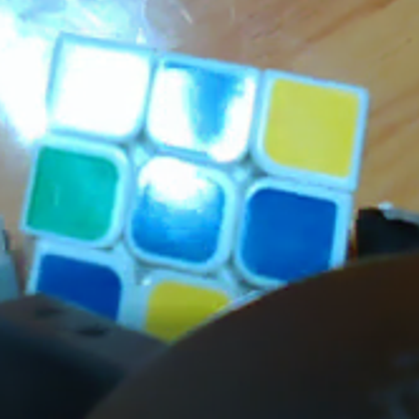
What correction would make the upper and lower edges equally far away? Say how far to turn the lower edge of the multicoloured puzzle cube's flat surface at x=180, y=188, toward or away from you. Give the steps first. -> Normal (right, down, forward): [0.08, 0.00, -1.00]
Result: turn it 1 degree away from me
